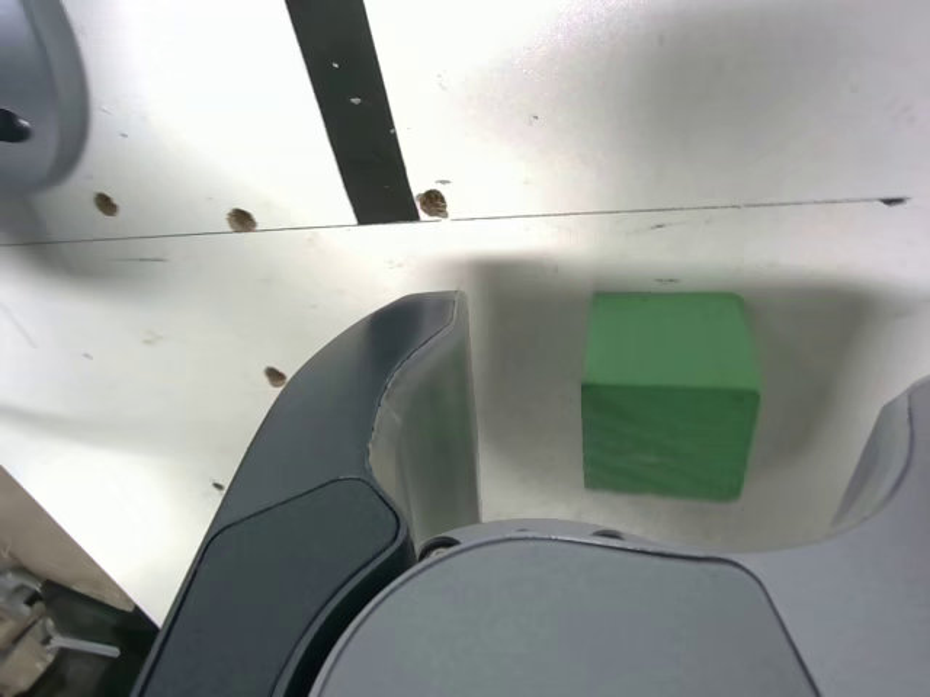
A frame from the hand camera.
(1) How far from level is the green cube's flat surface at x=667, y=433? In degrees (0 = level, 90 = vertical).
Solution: 2 deg
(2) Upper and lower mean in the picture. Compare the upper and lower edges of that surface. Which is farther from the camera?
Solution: the lower edge
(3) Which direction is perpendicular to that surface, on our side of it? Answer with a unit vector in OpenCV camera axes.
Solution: [-0.25, 0.59, -0.77]
